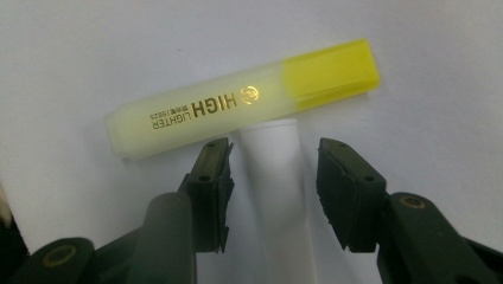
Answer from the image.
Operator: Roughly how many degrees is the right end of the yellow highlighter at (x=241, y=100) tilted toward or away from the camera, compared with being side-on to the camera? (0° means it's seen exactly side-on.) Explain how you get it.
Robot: Ends: right (x=375, y=60); left (x=109, y=141)
Axis, left to right (right, down, forward): x=0.95, y=-0.30, z=0.05
Result: away by 4 deg
